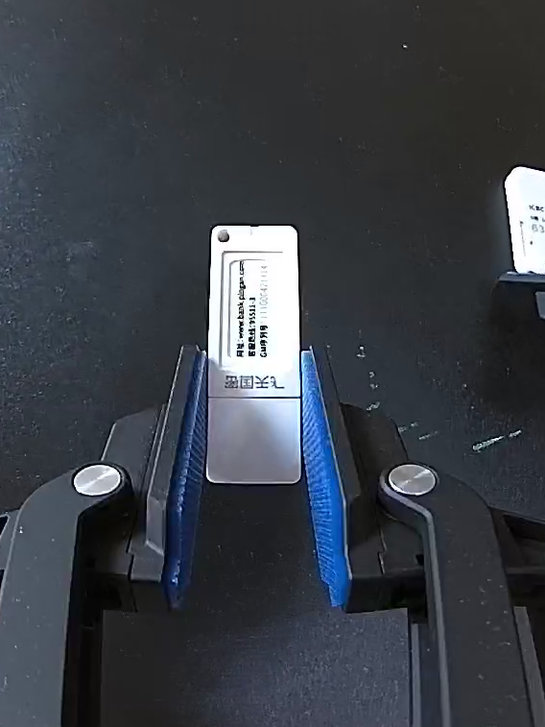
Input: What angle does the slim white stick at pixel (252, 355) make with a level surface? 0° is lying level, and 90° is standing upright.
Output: 3 degrees.
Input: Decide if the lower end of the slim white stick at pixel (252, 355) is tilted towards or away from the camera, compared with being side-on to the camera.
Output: Towards the camera.
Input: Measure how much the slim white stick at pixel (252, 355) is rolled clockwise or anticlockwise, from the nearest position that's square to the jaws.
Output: Clockwise by 1 degree.
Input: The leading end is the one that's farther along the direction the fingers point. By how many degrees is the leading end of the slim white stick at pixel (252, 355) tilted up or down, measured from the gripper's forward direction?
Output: Up by 48 degrees.
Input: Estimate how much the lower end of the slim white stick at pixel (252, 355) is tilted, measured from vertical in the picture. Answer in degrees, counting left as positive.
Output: 1
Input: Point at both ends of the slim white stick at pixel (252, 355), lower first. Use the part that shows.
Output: (250, 485) and (254, 225)
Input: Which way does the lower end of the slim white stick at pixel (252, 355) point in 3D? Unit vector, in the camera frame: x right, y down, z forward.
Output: [0.00, 0.97, -0.23]
